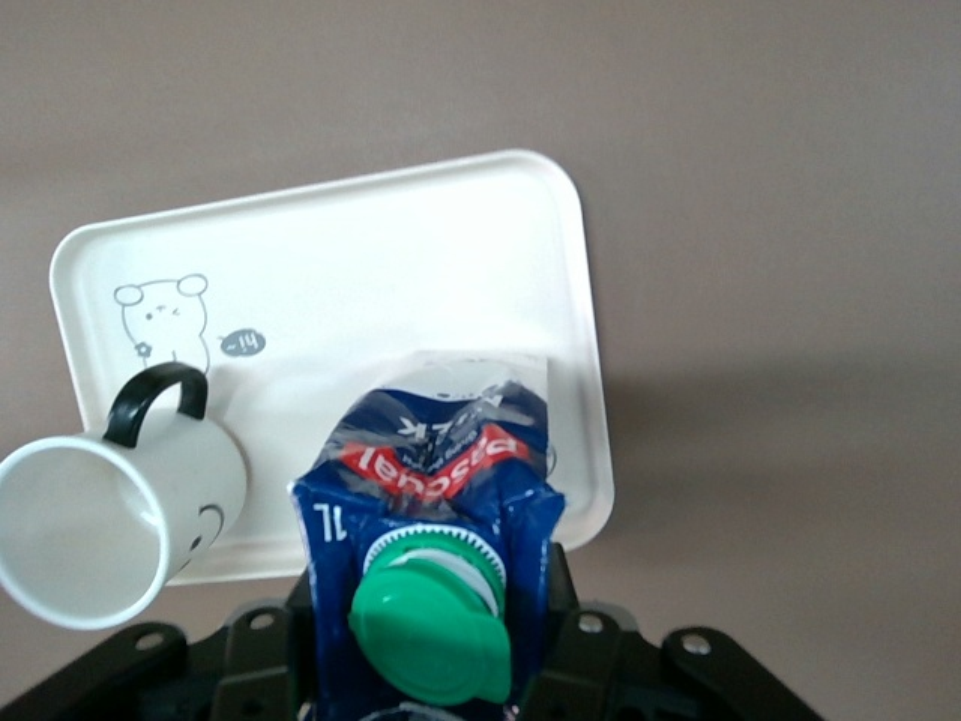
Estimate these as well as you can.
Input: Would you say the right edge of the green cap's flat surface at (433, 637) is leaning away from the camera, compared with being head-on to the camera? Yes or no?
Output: no
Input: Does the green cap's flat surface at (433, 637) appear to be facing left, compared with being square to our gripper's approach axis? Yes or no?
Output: yes
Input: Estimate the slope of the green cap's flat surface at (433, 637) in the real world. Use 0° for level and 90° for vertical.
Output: 8 deg
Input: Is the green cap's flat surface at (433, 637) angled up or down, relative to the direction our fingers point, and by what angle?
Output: 5 deg down
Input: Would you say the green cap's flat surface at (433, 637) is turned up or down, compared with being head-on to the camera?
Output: down
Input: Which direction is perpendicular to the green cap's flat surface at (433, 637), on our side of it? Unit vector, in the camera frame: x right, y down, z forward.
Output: x=-0.24, y=0.19, z=-0.95
